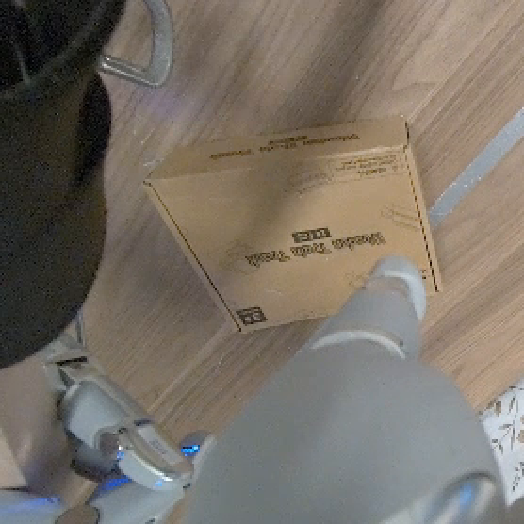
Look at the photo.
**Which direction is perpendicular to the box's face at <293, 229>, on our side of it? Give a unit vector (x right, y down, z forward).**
x=-0.22, y=0.49, z=-0.84

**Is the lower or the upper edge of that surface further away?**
lower

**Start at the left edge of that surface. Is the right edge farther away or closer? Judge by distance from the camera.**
closer

